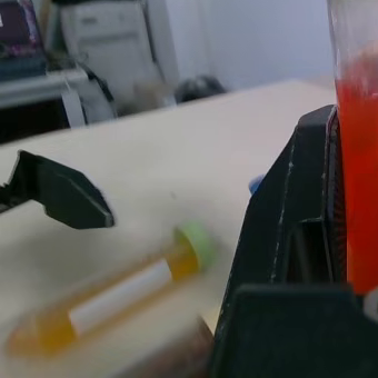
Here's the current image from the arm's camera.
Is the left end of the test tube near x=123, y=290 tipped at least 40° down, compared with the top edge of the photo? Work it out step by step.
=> Ends: left x=8, y=356; right x=211, y=240
Result: no
